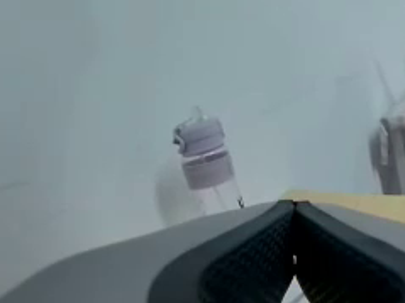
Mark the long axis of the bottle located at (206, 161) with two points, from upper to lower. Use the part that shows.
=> (190, 110) and (225, 213)
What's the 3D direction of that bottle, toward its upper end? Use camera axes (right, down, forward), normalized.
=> x=-0.30, y=-0.94, z=-0.16
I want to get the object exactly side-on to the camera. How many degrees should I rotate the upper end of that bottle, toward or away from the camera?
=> Turn it away from the camera by 12 deg.
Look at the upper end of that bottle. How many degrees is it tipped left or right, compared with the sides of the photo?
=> Left by 18 deg.
